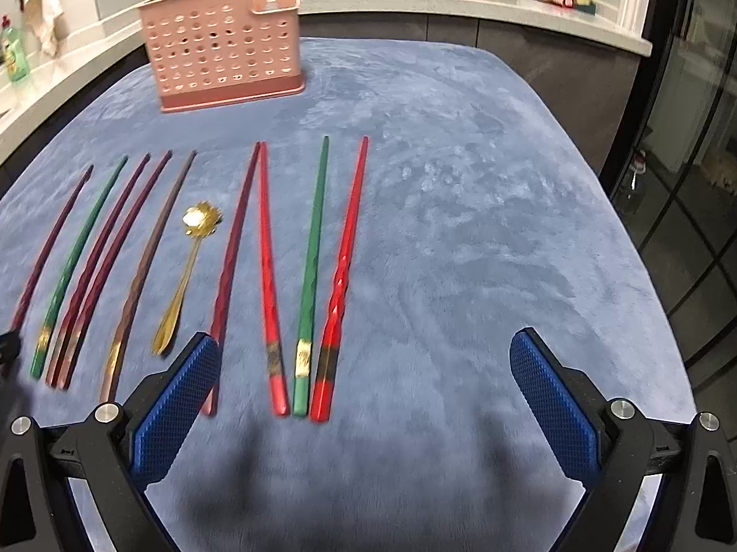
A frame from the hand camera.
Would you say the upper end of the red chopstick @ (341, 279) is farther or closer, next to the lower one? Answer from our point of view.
farther

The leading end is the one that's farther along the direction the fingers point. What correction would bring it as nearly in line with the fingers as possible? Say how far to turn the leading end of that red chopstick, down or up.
turn it 31° down

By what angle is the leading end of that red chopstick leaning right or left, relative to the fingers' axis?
6° right

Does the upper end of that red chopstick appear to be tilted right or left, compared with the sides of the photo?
right

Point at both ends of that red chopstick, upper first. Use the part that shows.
(365, 136) and (318, 422)

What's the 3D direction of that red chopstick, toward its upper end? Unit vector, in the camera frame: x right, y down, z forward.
x=0.08, y=-0.79, z=0.61

